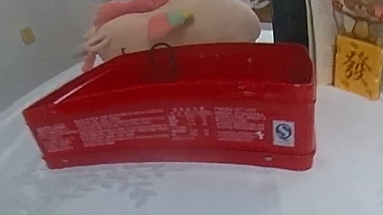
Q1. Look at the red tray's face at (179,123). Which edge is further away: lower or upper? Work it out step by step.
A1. Normal (right, down, forward): (-0.26, 0.30, -0.92)
Result: the lower edge

